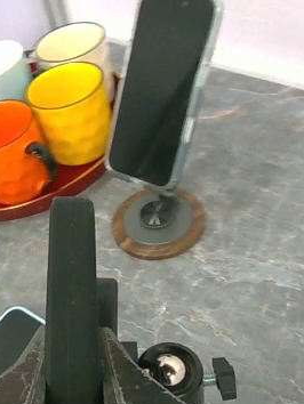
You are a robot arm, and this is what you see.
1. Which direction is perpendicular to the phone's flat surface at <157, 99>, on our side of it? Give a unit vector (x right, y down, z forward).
(-0.52, 0.10, -0.85)
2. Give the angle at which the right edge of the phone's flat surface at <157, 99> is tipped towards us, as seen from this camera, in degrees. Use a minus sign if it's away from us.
31
